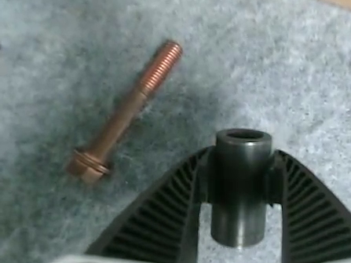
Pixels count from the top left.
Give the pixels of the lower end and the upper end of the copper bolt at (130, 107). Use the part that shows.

(79, 178) and (177, 43)

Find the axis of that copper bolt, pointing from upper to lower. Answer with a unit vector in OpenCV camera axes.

x=-0.54, y=0.84, z=-0.07

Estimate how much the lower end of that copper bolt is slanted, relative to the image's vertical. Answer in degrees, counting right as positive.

-36

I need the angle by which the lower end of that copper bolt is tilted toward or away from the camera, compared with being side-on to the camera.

Toward the camera by 4 degrees

